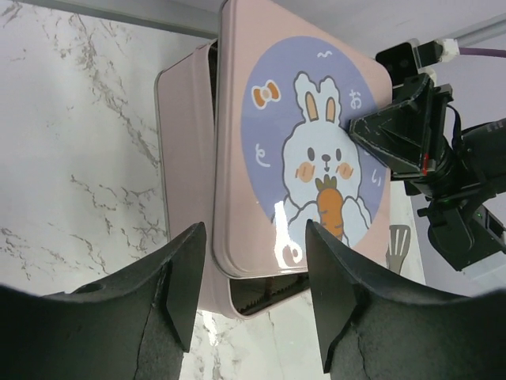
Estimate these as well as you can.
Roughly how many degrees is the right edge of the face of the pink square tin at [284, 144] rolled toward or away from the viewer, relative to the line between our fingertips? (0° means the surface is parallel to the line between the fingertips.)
Away from the viewer by 39 degrees.
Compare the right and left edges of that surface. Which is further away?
The right edge.
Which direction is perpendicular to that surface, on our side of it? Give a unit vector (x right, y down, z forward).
x=0.61, y=-0.05, z=-0.79
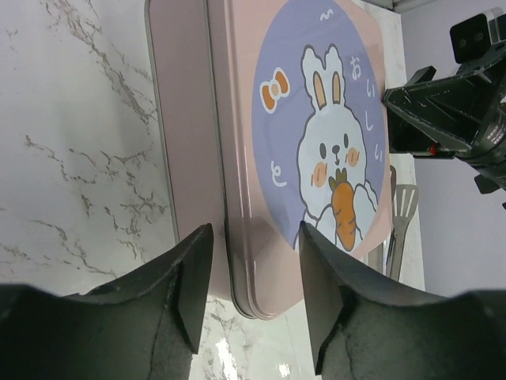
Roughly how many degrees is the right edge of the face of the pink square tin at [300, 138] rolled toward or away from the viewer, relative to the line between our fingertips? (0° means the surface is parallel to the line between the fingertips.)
Away from the viewer by 48 degrees.
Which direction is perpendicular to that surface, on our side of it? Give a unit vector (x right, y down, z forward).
x=0.73, y=0.02, z=-0.68
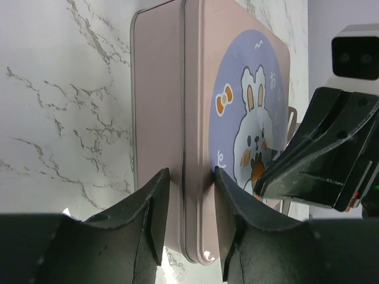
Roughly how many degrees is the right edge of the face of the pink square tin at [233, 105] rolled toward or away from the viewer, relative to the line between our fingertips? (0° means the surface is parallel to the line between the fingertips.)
Away from the viewer by 52 degrees.
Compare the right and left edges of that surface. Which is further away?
The right edge.
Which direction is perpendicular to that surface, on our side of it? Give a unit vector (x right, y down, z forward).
x=0.78, y=0.09, z=-0.62
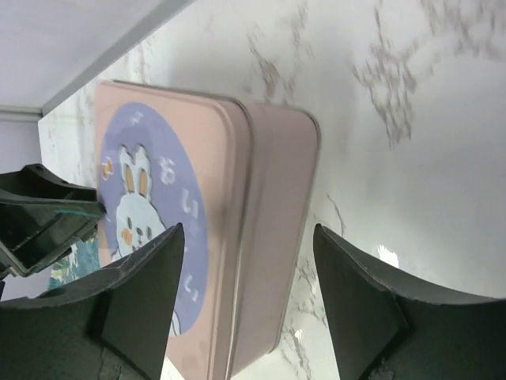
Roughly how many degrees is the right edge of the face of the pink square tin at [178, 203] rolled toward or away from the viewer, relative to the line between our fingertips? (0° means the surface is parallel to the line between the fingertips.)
Toward the viewer by 45 degrees.
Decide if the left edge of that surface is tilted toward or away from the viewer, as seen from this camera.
Away from the viewer.
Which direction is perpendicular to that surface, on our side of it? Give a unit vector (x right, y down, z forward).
x=-0.71, y=0.14, z=-0.69
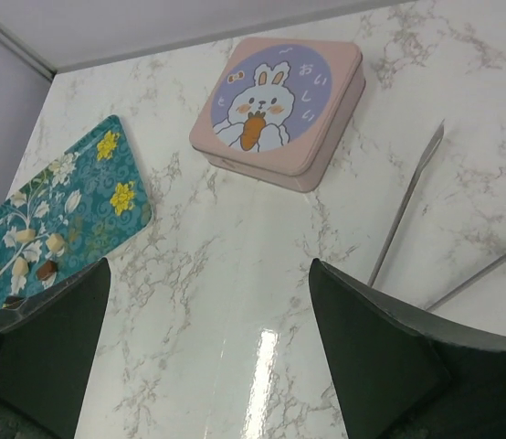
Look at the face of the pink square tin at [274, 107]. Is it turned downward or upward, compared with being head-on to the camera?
Upward.
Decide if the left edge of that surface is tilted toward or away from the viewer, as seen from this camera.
Away from the viewer.
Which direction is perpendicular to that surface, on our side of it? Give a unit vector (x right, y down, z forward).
x=-0.36, y=-0.33, z=-0.87
